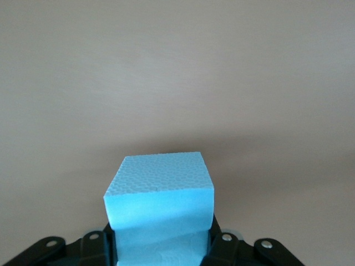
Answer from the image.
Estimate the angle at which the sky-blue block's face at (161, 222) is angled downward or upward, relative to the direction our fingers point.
down by 7 deg
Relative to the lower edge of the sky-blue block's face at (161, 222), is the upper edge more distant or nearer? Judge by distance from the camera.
nearer
